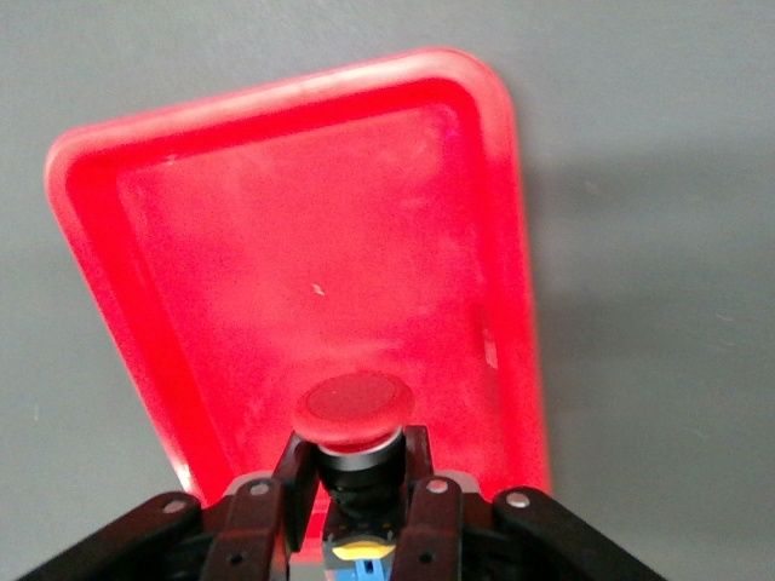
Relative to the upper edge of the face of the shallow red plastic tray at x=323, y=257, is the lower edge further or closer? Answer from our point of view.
Further.
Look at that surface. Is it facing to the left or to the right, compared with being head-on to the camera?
Left.
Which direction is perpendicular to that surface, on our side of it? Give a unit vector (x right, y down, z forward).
[-0.14, 0.38, -0.91]
